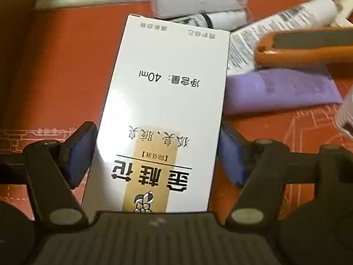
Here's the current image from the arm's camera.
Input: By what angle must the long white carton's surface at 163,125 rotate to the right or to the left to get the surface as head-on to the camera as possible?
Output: Turn it to the left by 3°
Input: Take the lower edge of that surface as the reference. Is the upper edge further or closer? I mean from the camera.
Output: Further
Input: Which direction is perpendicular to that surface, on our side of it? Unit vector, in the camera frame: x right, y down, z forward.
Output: x=0.08, y=-0.18, z=-0.98
